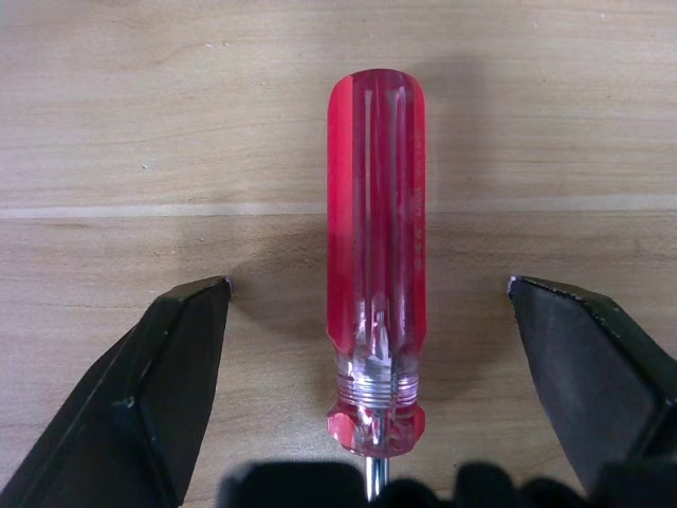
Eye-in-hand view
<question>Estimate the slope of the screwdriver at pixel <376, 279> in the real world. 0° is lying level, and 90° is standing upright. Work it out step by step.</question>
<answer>Ends: upper <373, 69>; lower <378, 500>
Axis, lower to upper (right, down, forward): [-0.01, -1.00, 0.03]
Up: [-0.02, -0.07, -1.00]
Result: 2°</answer>
